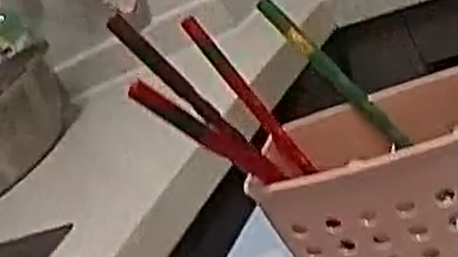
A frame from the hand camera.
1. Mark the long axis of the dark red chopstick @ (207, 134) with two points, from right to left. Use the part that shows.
(286, 181) and (128, 86)
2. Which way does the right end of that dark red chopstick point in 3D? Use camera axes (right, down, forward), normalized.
(0.74, 0.45, 0.50)
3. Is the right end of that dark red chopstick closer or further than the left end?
further
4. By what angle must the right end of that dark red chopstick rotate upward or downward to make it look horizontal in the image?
turn it upward by 31°
